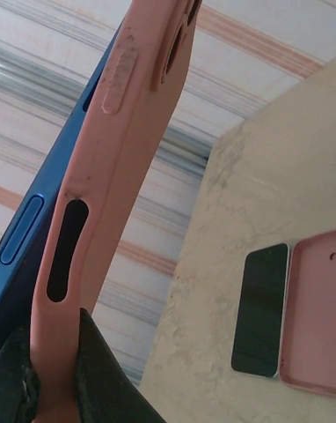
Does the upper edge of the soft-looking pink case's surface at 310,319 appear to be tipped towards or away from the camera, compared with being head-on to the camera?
away from the camera

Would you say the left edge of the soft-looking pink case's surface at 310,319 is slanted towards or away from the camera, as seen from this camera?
away from the camera

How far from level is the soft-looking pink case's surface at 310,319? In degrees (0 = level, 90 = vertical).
2°

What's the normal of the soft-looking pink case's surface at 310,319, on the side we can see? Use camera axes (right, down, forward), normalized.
x=-0.85, y=-0.39, z=-0.35

